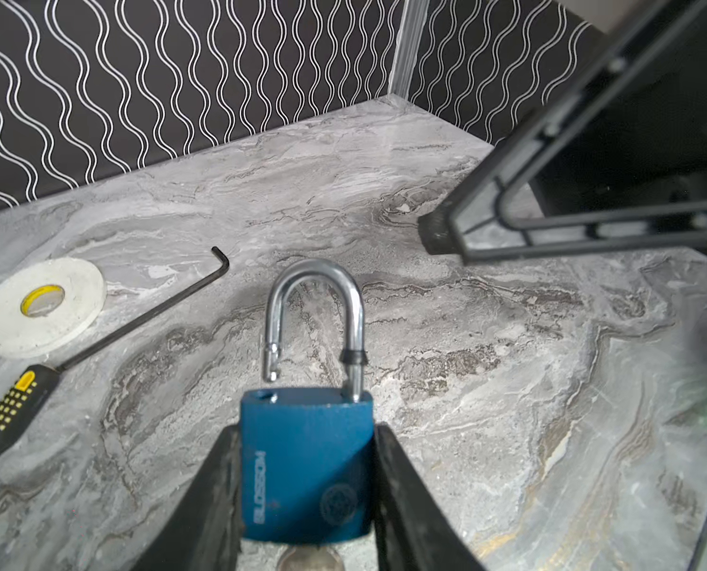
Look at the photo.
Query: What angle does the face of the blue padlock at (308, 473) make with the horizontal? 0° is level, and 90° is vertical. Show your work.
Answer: Normal (right, down, forward): x=0.21, y=-0.08, z=-0.97
Up: x=0.14, y=-0.63, z=-0.76
Result: 35 degrees
